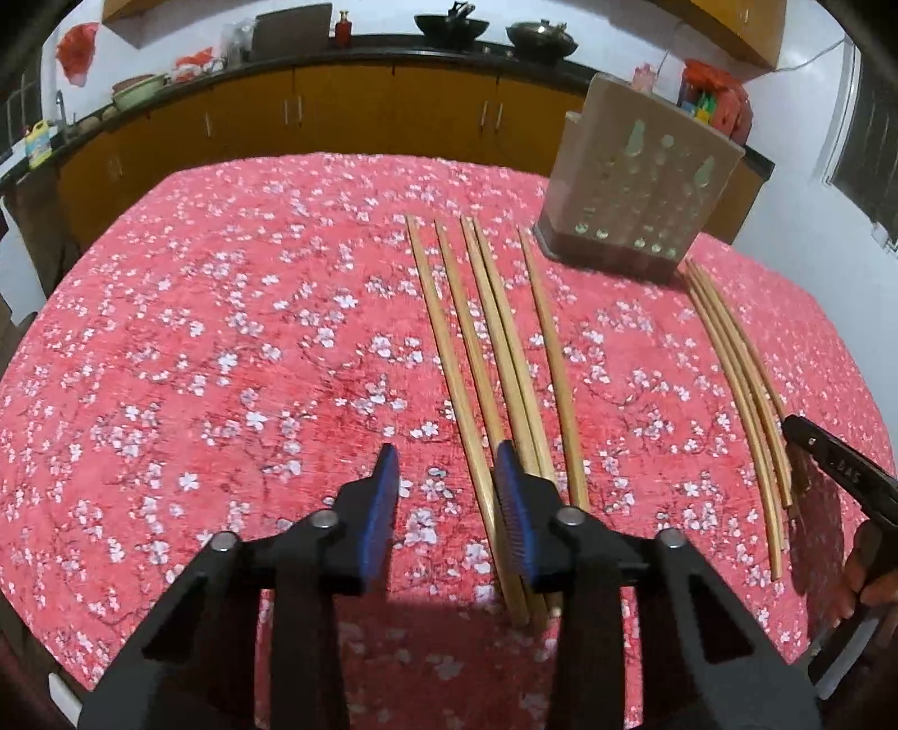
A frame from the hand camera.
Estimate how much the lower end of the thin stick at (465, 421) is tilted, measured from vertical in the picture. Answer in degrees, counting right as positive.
15
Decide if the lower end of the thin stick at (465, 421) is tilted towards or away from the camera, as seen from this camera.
Towards.
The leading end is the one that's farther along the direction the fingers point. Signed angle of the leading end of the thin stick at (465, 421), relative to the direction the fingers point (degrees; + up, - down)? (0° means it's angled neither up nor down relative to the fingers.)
38
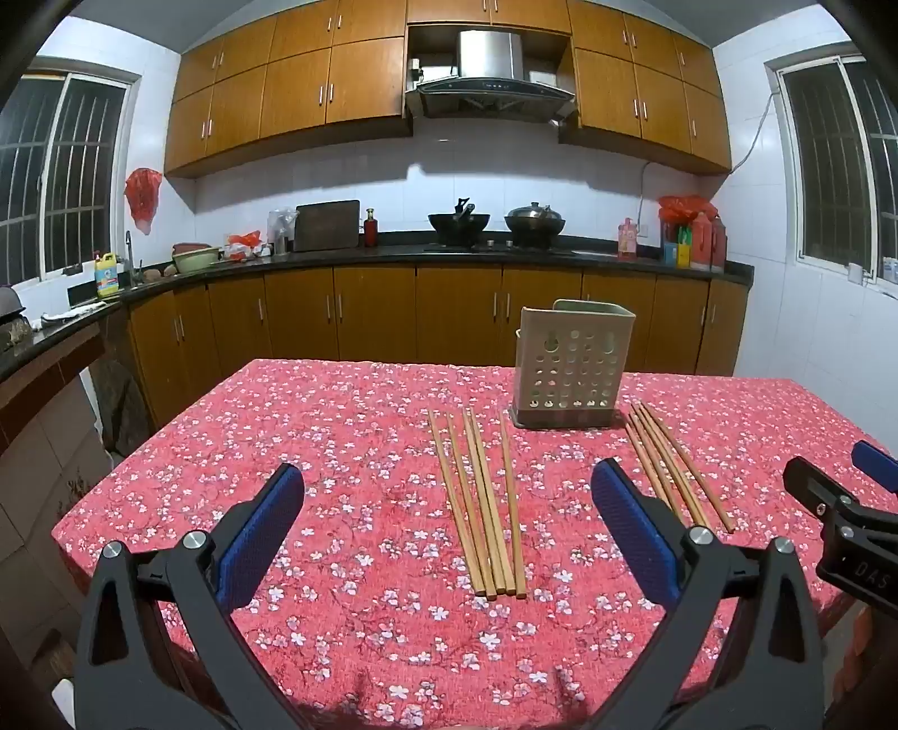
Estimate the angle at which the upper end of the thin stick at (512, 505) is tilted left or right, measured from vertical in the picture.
6° left.
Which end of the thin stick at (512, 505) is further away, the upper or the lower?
Upper.
